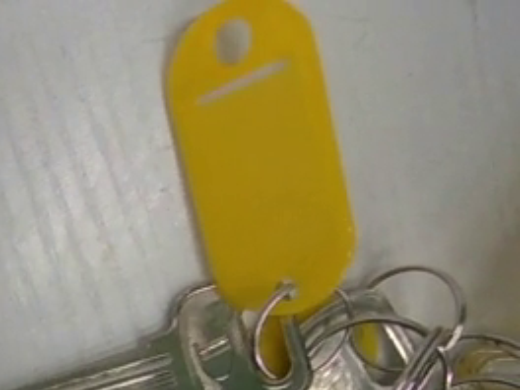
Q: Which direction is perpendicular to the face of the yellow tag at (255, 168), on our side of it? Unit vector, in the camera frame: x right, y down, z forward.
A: [0.31, -0.04, -0.95]
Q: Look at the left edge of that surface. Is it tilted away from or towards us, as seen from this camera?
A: towards
